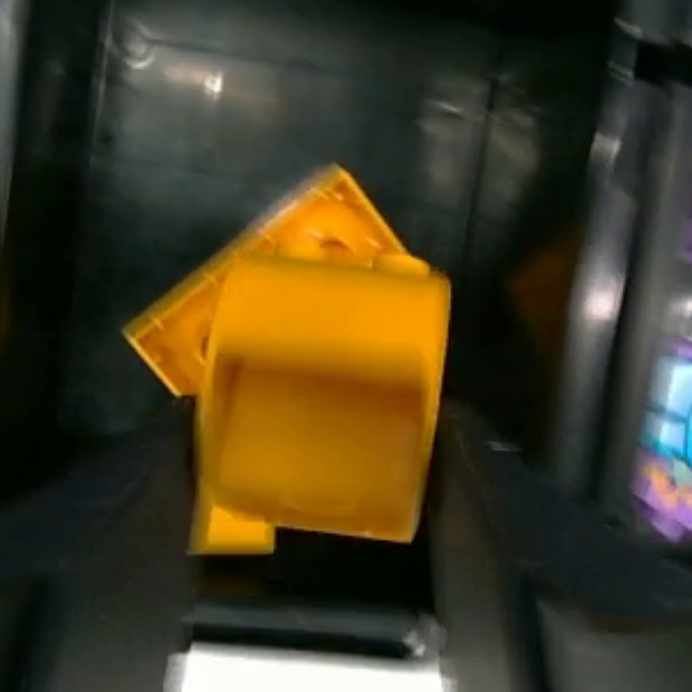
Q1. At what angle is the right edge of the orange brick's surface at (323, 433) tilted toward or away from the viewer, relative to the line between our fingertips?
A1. Toward by 3 degrees

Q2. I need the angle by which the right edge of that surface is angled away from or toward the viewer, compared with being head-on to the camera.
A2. Toward by 5 degrees

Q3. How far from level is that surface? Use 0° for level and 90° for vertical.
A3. 14 degrees

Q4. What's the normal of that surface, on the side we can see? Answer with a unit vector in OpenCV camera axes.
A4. (-0.07, 0.04, -1.00)

